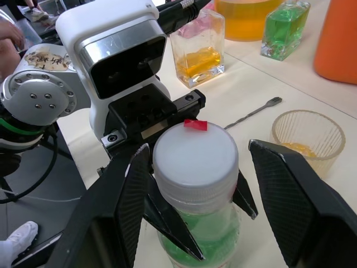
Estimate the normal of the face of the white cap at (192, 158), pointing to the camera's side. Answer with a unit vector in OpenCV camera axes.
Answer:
x=-0.04, y=-0.63, z=-0.78
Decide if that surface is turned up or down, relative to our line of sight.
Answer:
up
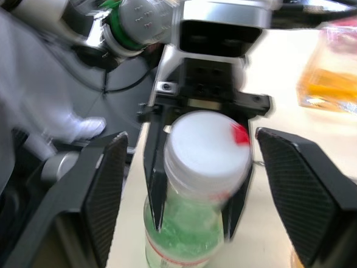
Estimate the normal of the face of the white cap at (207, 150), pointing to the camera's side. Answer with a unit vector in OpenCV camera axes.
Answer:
x=0.15, y=-0.65, z=-0.74
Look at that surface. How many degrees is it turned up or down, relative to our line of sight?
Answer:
up by 38 degrees
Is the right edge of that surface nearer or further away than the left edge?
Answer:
further away
